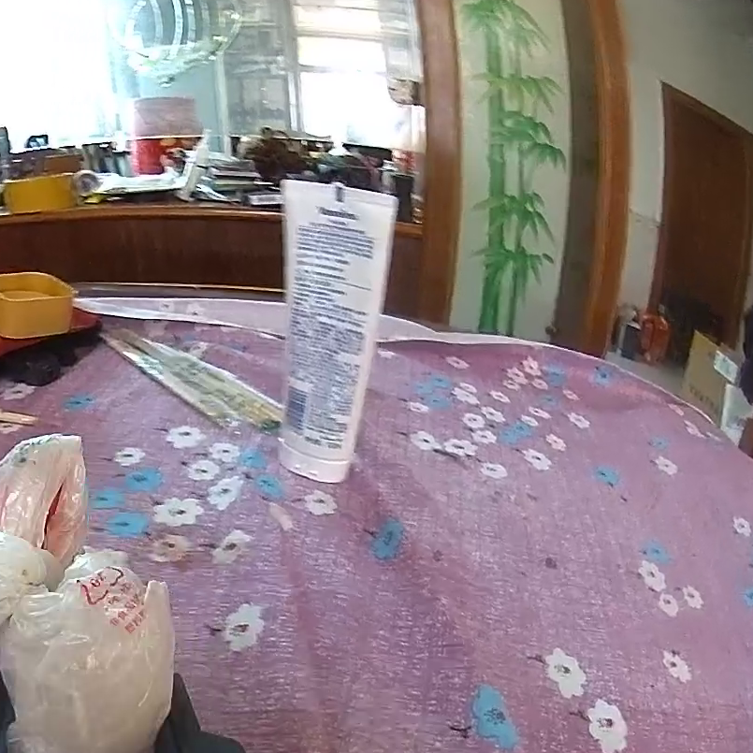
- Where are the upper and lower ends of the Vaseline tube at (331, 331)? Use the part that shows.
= (341, 182) and (310, 480)
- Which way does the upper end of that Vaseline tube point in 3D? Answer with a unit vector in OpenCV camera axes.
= [0.18, -0.94, -0.27]
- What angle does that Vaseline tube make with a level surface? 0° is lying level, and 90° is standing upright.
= 84°.
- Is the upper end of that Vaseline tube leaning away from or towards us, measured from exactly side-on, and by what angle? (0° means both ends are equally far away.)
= Towards us by 13°.
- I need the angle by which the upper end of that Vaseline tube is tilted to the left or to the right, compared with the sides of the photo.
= To the right by 6°.
